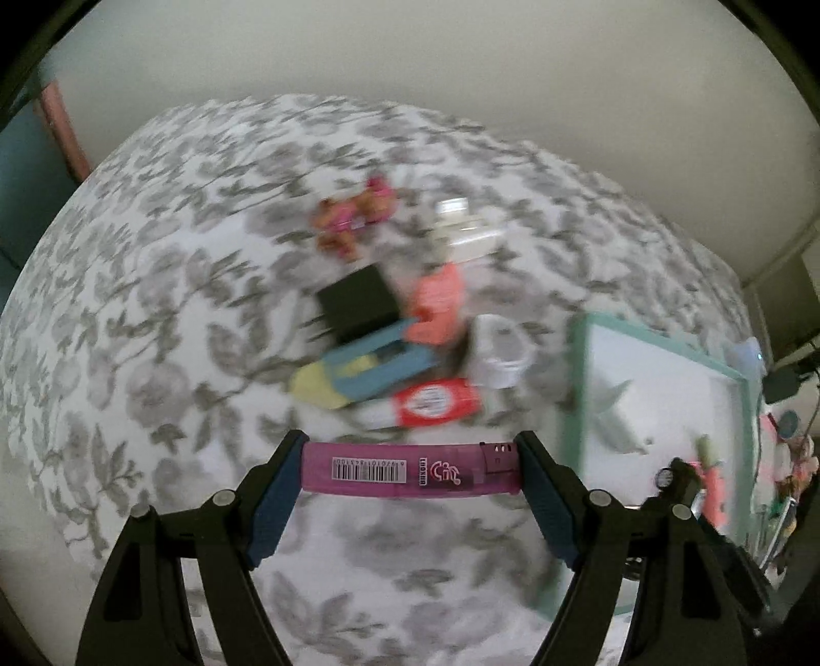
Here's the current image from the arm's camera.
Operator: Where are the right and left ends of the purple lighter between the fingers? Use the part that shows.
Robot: (521, 464) and (299, 470)
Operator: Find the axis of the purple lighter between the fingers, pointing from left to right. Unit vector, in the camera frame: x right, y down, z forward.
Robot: (1.00, -0.03, 0.01)
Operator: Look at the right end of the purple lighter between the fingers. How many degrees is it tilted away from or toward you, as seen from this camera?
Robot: 0 deg
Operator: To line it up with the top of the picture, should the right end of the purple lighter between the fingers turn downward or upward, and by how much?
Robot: turn it 2 deg down
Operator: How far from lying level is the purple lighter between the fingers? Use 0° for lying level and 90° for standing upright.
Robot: 5 deg
